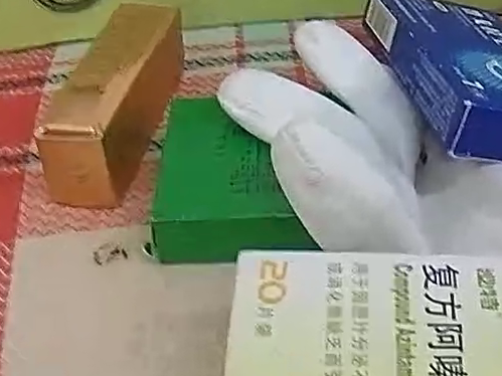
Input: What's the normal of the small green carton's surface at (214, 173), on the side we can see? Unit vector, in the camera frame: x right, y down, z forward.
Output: [-0.07, -0.73, -0.68]
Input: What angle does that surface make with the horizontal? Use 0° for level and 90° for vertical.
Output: 3°.
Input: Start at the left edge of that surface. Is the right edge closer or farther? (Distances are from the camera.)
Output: Closer.
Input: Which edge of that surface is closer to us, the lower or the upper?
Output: Lower.
